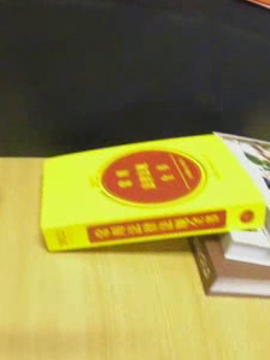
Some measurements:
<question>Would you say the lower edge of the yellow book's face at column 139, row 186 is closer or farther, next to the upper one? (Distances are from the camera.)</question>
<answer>closer</answer>
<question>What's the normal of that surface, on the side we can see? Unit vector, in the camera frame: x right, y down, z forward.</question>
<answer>[-0.12, -0.82, -0.56]</answer>
